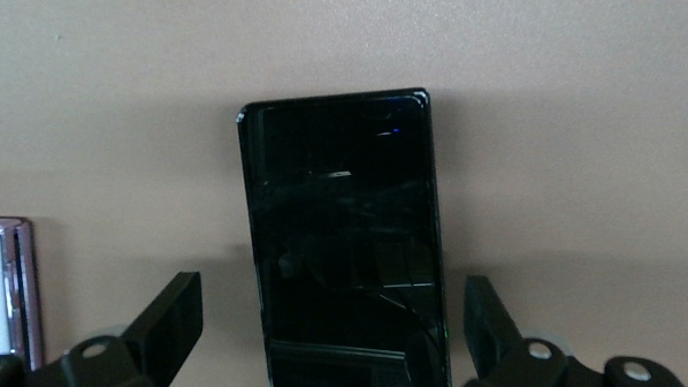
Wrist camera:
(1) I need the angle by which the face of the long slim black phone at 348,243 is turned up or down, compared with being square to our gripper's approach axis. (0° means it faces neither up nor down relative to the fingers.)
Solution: 1 degree down
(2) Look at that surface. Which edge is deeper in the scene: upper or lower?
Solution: the lower edge
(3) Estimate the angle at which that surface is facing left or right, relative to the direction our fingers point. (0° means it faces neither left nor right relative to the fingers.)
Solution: 5 degrees left
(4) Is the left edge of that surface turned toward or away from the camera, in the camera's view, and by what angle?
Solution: 7 degrees away from the camera
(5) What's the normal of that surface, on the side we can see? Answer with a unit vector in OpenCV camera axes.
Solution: x=-0.12, y=0.28, z=-0.95
